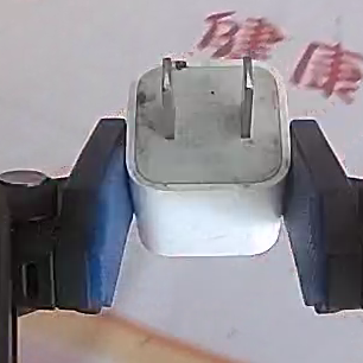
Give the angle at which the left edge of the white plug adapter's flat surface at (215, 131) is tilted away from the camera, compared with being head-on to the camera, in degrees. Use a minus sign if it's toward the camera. 3
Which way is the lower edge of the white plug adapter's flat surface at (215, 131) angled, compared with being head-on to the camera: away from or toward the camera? Toward
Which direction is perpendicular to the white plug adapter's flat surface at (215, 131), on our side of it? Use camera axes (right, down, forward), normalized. [-0.08, -0.45, -0.89]
